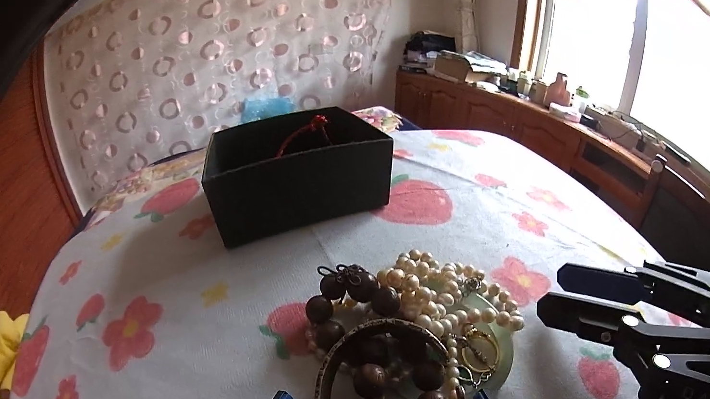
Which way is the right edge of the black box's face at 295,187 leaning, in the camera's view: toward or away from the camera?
away from the camera
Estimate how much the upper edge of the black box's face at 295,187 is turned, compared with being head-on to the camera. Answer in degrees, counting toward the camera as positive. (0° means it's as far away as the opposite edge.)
26
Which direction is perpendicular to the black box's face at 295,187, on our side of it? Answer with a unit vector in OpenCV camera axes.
(0.37, 0.47, -0.80)
